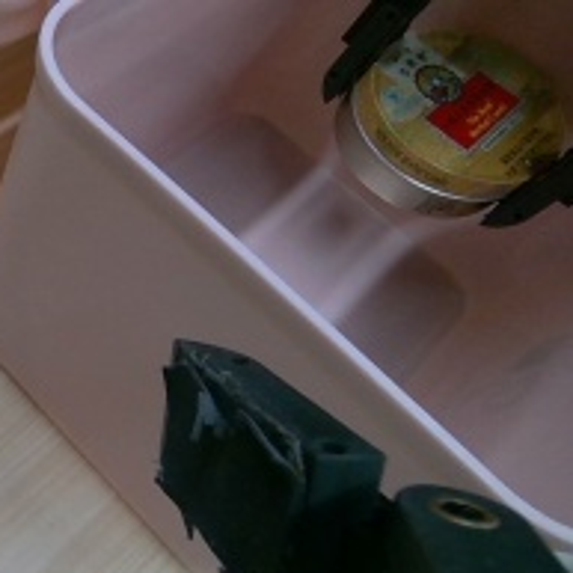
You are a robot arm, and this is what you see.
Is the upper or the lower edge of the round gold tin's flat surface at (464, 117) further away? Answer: the upper edge
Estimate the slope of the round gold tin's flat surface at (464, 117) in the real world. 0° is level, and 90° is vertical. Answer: 10 degrees
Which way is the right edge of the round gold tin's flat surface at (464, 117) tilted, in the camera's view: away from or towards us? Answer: away from us
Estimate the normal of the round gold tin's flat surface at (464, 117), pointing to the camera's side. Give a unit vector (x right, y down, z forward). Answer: x=0.42, y=-0.42, z=-0.81
